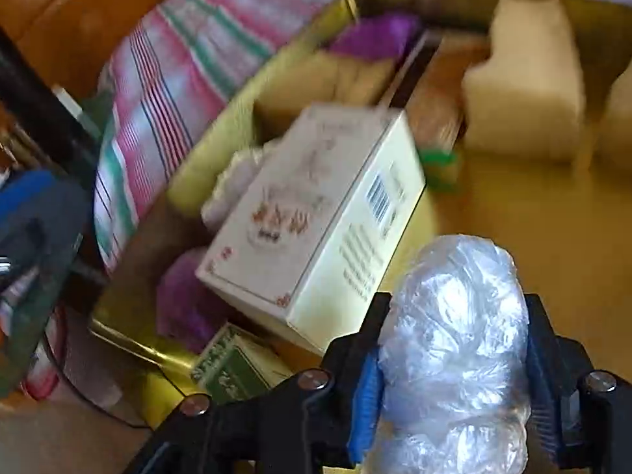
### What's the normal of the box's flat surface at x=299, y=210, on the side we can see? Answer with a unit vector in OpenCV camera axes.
(-0.42, -0.51, -0.75)

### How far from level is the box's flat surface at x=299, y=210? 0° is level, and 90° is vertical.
3 degrees

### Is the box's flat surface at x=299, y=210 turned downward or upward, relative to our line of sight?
Up

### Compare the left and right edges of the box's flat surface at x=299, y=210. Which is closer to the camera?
Right

